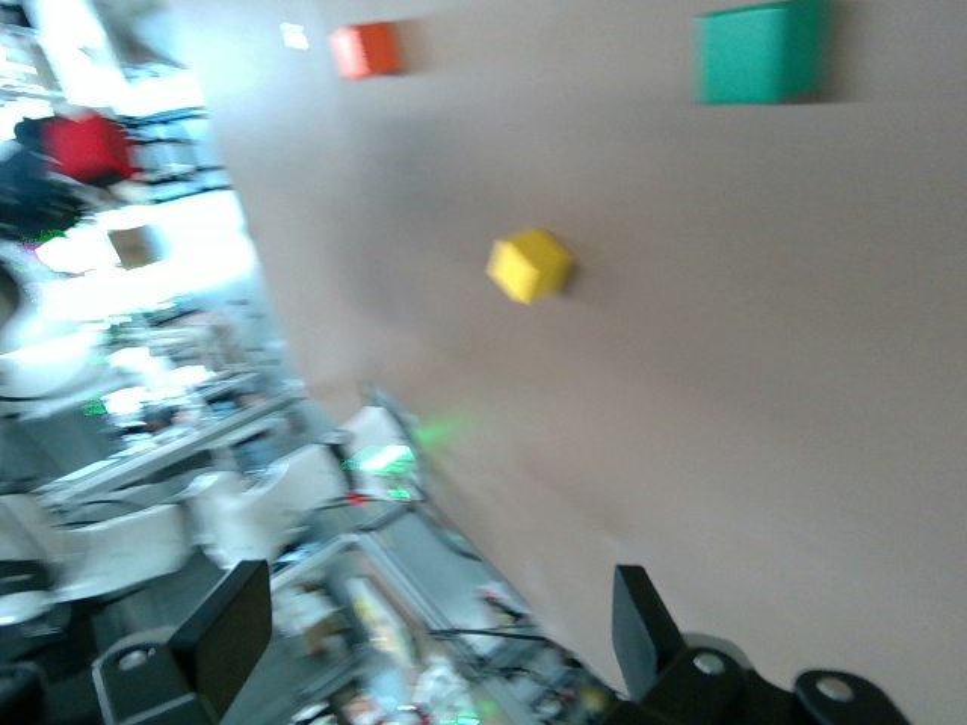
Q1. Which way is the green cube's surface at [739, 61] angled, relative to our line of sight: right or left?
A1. left

